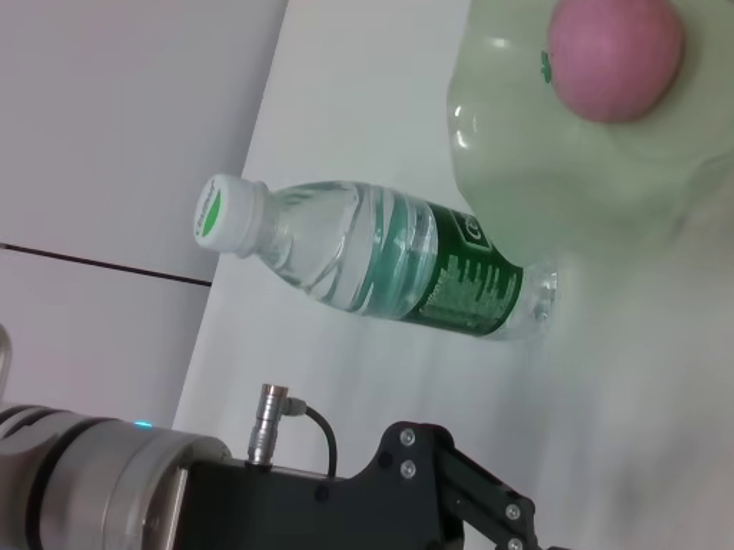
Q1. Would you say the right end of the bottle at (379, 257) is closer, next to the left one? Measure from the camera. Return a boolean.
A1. false

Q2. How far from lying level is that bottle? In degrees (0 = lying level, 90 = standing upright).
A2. 80°

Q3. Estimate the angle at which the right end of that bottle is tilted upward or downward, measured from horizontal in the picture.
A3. 18° down

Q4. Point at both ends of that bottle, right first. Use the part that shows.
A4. (551, 311) and (199, 200)

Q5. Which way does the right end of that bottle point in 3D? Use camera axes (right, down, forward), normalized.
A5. (0.89, 0.27, 0.36)

